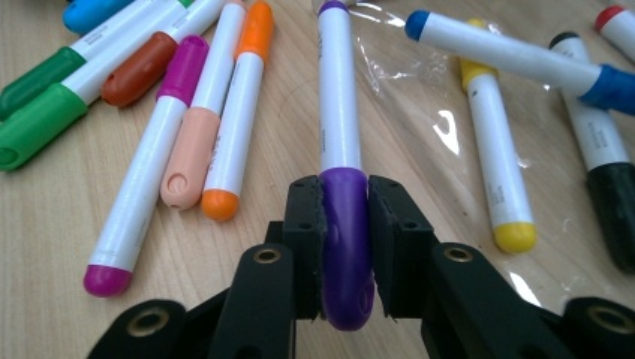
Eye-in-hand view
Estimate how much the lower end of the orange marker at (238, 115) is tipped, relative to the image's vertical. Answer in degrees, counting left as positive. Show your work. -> Ends: lower (214, 219); upper (265, 2)
Result: 13
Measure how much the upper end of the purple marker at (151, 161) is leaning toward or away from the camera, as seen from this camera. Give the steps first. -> Ends: upper (197, 36); lower (103, 296)
Axis, lower to upper (right, down, forward): [0.09, -0.89, 0.44]
Result: 27 deg away from the camera
